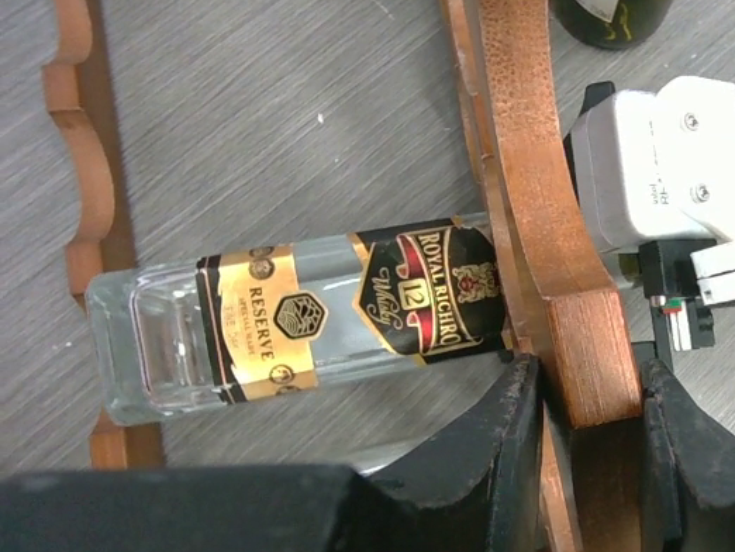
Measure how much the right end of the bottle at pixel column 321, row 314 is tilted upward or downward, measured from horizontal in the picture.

upward by 14 degrees

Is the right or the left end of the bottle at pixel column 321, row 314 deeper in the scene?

the left end

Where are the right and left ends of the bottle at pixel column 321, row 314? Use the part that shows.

column 499, row 269 and column 96, row 372

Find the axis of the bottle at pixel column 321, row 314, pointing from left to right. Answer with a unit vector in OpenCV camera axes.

[0.96, -0.25, -0.13]

